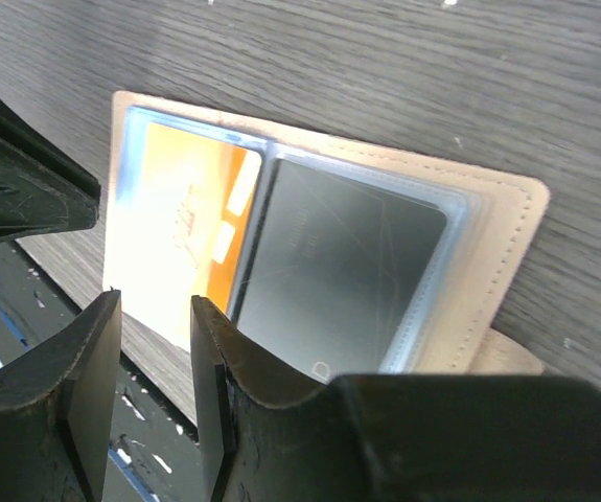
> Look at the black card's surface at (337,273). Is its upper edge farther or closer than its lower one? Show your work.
Normal (right, down, forward): x=-0.44, y=0.17, z=-0.88
Result: Closer.
